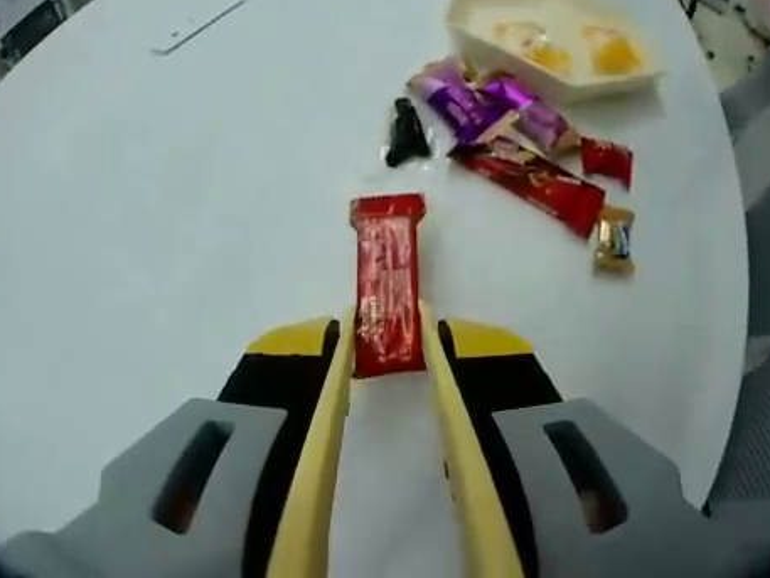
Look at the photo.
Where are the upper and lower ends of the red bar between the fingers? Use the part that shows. x=387, y=194 and x=388, y=378
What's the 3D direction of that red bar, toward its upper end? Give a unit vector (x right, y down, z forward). [0.00, -0.92, 0.39]
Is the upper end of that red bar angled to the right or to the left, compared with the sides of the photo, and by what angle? 0°
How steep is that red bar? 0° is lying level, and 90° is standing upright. 4°
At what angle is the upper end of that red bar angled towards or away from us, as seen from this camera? 25° away from us
